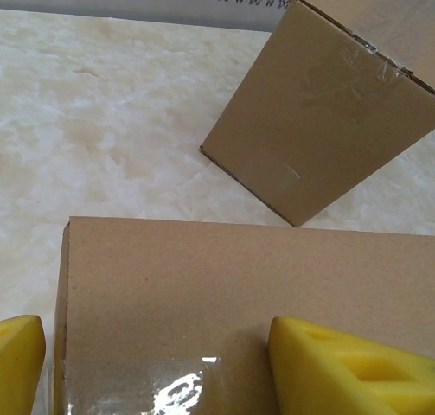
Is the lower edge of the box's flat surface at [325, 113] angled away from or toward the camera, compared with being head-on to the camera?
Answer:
away
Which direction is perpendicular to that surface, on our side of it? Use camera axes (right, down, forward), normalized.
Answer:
[-0.49, 0.56, -0.67]
